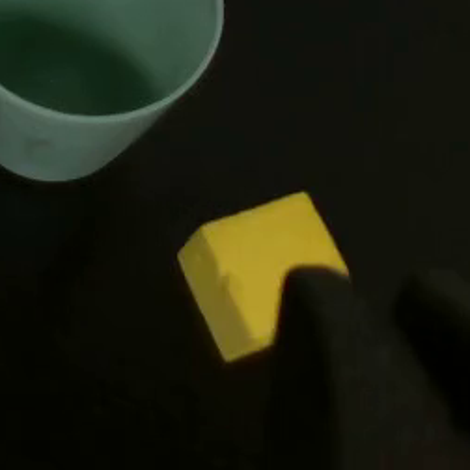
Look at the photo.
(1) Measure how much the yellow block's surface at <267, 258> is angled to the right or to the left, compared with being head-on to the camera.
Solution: To the right by 21°.
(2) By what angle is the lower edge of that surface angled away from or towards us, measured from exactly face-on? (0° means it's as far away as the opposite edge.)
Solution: Towards us by 12°.
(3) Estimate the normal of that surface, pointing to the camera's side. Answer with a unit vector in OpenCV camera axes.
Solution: x=0.34, y=-0.21, z=-0.92
